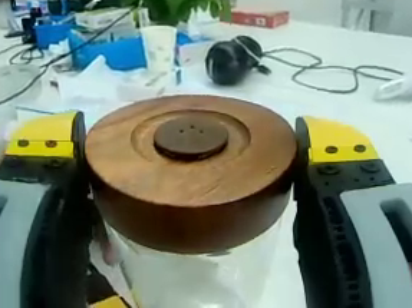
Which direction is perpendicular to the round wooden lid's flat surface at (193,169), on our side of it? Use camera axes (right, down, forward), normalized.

[0.02, -0.76, -0.64]

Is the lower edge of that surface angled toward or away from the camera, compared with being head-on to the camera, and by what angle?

Toward the camera by 47°

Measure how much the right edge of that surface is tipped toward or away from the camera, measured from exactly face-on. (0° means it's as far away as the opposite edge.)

Away from the camera by 1°

